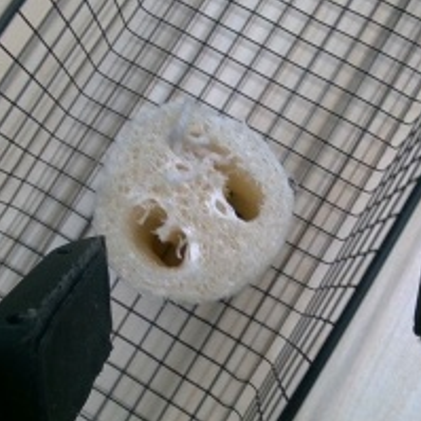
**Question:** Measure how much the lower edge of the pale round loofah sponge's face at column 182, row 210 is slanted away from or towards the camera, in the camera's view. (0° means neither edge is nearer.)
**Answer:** away by 4 degrees

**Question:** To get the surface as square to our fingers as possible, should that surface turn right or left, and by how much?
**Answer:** turn it left by 3 degrees

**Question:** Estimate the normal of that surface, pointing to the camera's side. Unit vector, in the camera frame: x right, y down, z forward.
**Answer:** [0.01, 0.08, -1.00]

